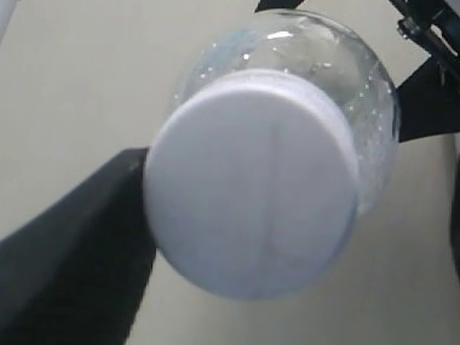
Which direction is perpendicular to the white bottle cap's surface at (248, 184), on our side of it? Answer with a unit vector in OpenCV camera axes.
x=-0.19, y=0.19, z=-0.96
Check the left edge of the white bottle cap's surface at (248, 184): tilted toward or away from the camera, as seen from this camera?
away from the camera
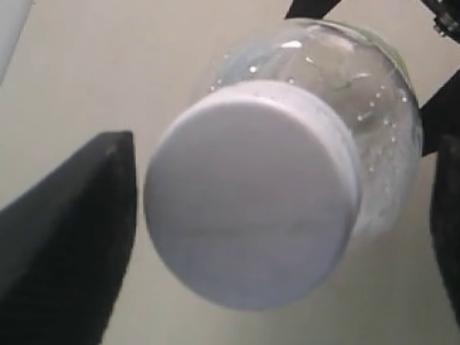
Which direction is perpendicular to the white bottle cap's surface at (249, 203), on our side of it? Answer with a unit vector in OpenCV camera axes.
x=-0.26, y=0.15, z=-0.95
